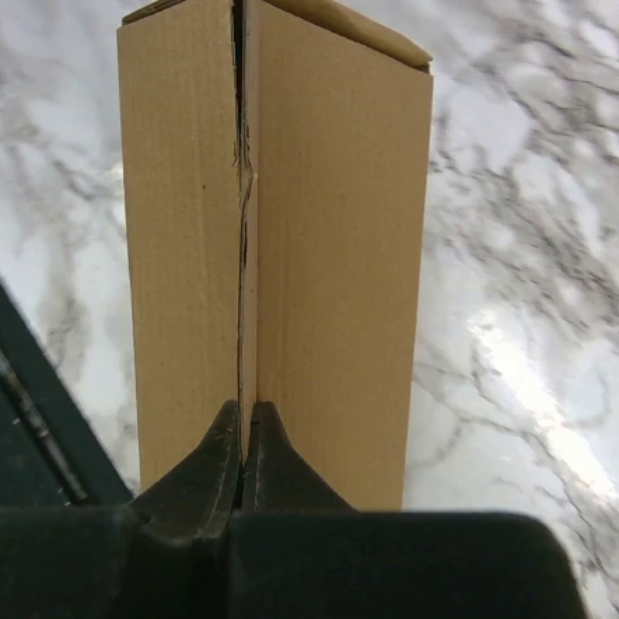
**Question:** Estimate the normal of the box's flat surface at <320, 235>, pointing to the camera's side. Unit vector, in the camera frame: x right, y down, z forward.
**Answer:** [0.66, 0.14, -0.74]

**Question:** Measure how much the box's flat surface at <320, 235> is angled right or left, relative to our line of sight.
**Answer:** 43° right

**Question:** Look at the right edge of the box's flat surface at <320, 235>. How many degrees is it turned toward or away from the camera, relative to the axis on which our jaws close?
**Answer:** 38° away from the camera

